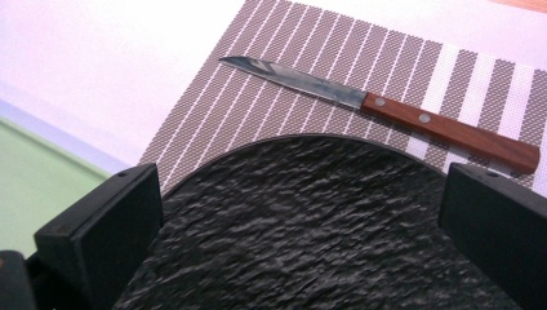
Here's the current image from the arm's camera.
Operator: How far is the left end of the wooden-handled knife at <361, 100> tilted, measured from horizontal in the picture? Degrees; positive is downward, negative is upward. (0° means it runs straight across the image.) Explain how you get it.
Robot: Ends: left <221, 54>; right <540, 160>
Result: -18
